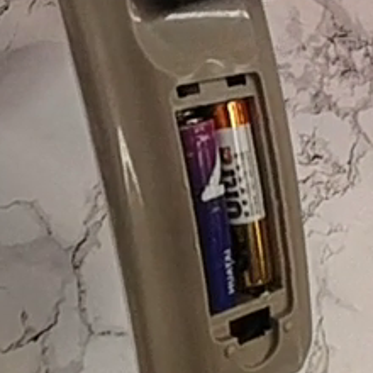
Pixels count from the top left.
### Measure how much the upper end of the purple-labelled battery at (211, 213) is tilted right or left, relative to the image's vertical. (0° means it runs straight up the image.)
left by 8 degrees

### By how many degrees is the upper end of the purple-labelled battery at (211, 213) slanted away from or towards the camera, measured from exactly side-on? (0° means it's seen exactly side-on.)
towards by 13 degrees

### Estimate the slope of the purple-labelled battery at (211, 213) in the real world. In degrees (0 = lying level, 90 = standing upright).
35 degrees

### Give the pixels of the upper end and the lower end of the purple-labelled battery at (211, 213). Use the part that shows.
(195, 115) and (223, 312)

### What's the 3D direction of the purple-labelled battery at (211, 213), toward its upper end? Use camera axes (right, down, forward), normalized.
x=-0.15, y=-0.97, z=-0.17

